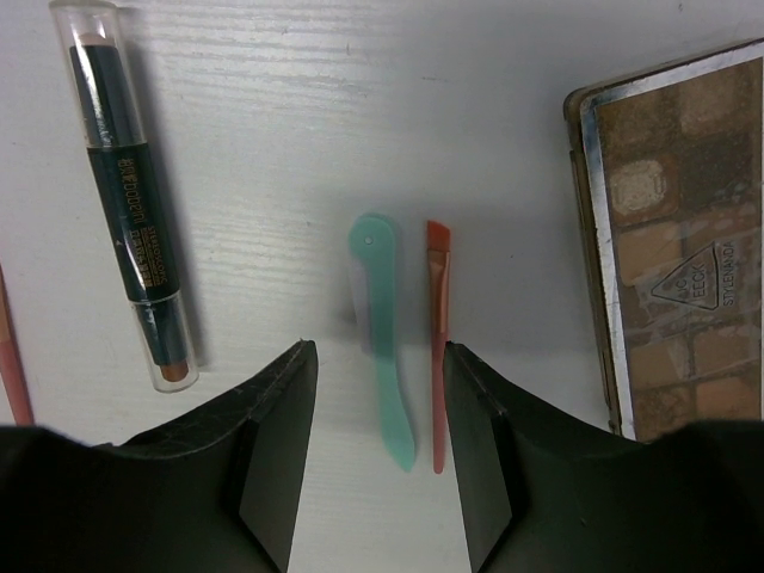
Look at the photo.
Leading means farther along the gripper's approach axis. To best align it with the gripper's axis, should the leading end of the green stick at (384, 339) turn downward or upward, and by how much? Turn it downward by 65°.
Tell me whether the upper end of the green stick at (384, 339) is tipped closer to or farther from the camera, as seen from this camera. Closer to the camera.
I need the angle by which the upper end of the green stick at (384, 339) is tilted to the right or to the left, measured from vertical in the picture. To the left by 7°.
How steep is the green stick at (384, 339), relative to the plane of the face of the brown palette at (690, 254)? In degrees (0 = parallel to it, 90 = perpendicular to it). 0°.
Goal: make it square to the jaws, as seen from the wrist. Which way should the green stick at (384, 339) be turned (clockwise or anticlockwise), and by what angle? Turn it clockwise by 6°.
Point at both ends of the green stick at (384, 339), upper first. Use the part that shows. (368, 213) and (401, 472)
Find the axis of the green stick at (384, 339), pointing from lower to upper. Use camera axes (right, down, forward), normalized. x=-0.11, y=-0.91, z=-0.40
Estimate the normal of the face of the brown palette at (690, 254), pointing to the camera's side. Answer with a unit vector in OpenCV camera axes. x=-0.04, y=0.41, z=-0.91
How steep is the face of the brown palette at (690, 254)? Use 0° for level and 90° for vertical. 0°.
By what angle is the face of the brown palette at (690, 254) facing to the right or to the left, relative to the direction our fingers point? To the left by 2°.
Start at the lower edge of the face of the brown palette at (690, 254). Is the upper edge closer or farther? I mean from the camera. Closer.
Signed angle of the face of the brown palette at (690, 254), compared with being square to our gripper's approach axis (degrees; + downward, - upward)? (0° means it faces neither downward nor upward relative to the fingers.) -25
